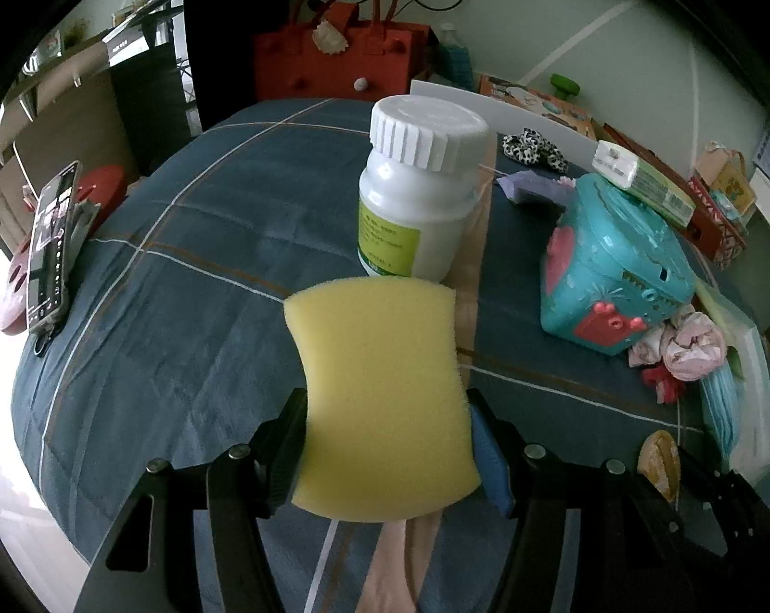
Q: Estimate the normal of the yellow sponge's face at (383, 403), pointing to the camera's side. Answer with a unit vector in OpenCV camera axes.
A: [0.10, -0.56, -0.82]
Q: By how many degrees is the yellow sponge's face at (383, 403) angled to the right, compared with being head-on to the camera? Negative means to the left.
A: 6
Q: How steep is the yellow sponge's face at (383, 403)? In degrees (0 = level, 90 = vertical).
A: 2°.
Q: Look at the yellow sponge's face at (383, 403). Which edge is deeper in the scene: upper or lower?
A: Upper.
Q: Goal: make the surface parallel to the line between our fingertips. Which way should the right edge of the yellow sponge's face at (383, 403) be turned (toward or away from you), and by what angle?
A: Turn it 5° toward me.
